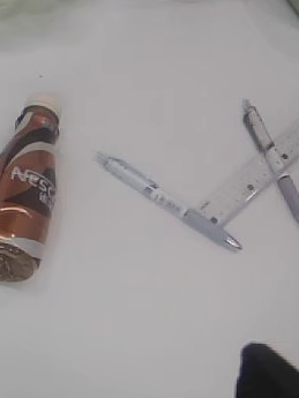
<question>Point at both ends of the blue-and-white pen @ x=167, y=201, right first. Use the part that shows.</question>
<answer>x=240, y=250 and x=97, y=153</answer>
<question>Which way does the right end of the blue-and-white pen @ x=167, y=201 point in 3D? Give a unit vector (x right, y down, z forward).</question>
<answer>[0.82, 0.56, -0.11]</answer>
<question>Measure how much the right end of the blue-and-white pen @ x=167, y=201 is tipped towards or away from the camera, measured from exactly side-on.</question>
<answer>5 deg towards.</answer>
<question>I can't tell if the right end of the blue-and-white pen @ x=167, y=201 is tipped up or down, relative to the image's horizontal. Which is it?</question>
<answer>Down.</answer>
